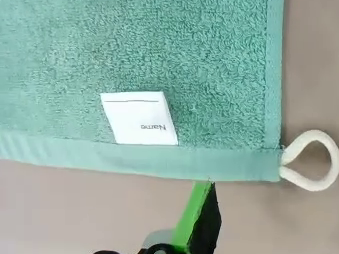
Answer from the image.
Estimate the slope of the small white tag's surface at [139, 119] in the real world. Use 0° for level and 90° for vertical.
1°
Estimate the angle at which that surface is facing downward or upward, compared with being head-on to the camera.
downward by 21°
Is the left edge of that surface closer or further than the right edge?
further
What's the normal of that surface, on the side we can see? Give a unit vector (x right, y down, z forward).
x=-0.27, y=0.35, z=-0.90
